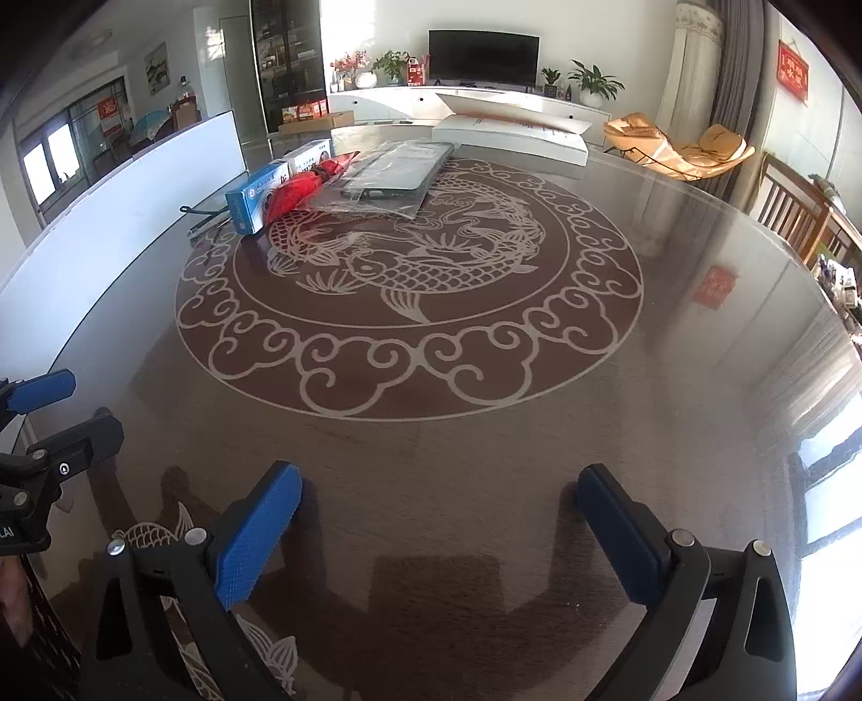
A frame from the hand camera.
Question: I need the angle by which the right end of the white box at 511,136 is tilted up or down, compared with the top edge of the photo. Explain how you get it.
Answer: Ends: right 588,153; left 432,128
Result: down by 9°

